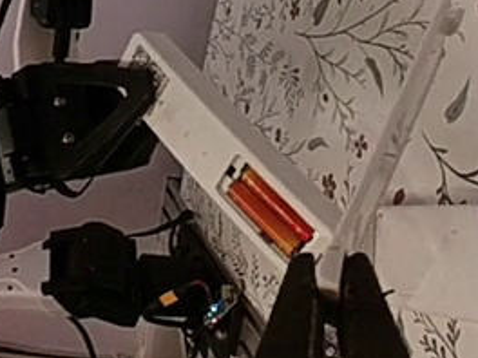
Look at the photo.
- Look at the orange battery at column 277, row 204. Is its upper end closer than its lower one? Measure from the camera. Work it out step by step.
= Ends: upper column 243, row 170; lower column 311, row 238
Axis, lower to upper (right, down, forward): (-0.64, -0.69, 0.33)
Result: no
